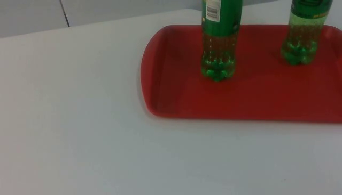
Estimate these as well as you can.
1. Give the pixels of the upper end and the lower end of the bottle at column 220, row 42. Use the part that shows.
column 223, row 0 and column 217, row 81
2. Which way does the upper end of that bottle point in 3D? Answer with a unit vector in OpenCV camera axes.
(-0.06, -0.67, -0.74)
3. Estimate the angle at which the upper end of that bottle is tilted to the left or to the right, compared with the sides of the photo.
4 degrees to the right
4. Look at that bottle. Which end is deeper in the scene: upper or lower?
The lower end
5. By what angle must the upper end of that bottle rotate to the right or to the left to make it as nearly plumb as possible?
0 degrees
